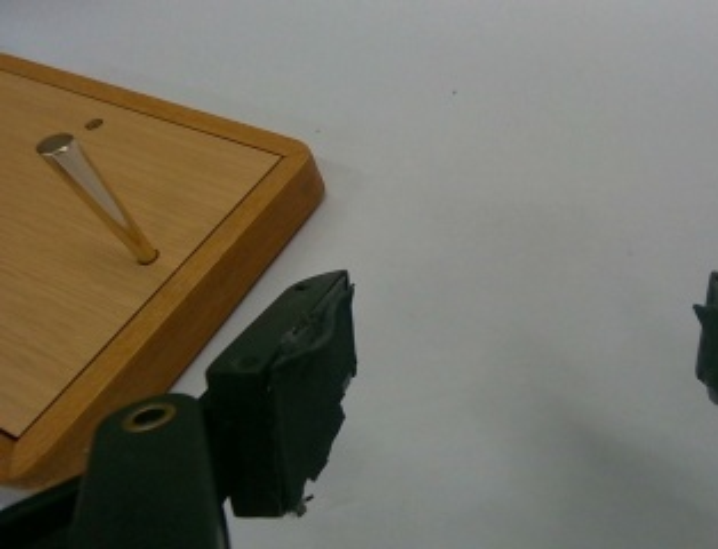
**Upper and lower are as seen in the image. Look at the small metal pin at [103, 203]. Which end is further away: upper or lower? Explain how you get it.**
Ends: lower [152, 261]; upper [47, 137]
Axis, upper to lower (right, down, forward): [0.17, 0.58, 0.79]
Result: The lower end

